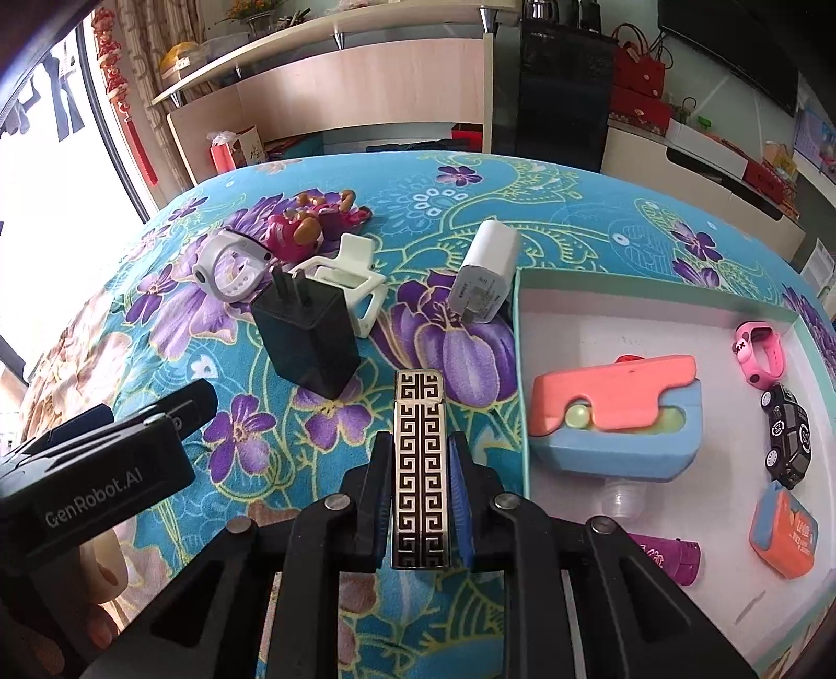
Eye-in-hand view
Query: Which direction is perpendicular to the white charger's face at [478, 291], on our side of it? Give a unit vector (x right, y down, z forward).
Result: [-0.39, 0.73, -0.56]
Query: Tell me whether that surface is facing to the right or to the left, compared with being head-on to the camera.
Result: Left
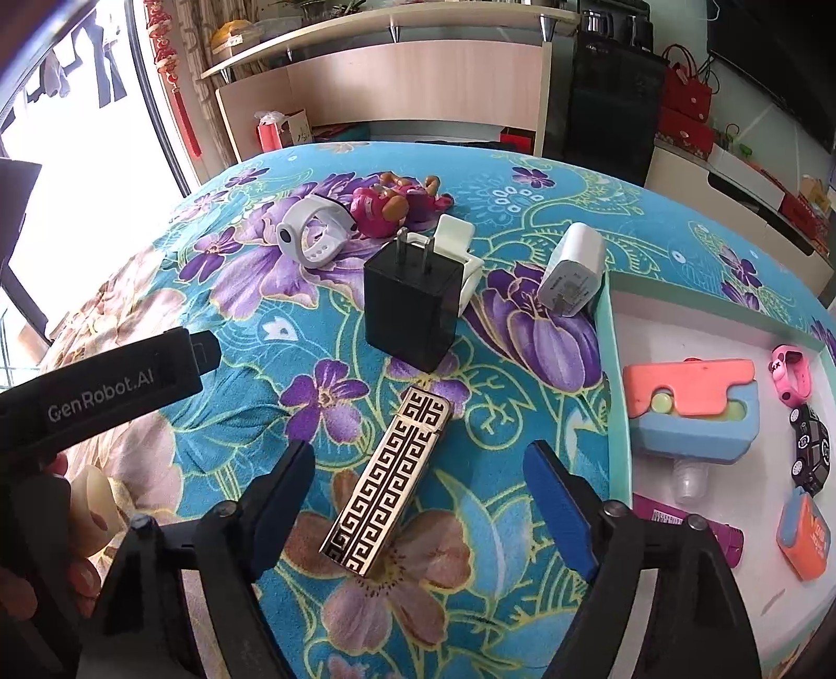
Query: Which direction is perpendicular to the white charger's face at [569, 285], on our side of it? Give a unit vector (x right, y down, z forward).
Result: [-0.50, 0.70, -0.51]
